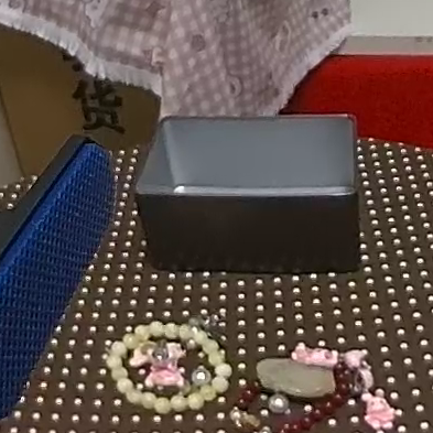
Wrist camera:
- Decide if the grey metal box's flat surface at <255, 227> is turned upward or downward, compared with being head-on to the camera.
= Down
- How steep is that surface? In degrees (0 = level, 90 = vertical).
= 90°
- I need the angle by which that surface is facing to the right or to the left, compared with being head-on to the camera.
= 8° left
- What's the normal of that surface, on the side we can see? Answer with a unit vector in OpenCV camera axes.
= x=-0.15, y=0.64, z=-0.75
